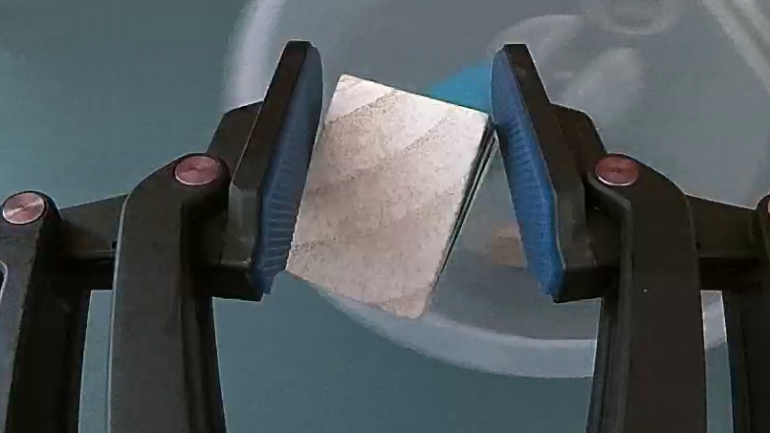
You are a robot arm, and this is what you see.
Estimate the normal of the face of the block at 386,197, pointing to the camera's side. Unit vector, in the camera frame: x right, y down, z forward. (-0.24, -0.10, -0.97)
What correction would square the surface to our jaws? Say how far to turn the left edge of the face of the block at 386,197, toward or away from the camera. turn it 12° toward the camera
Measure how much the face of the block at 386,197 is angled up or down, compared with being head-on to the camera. 8° up
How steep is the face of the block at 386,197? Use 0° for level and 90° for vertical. 17°
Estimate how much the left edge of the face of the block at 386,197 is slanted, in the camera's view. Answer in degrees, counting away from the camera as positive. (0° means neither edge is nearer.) 14
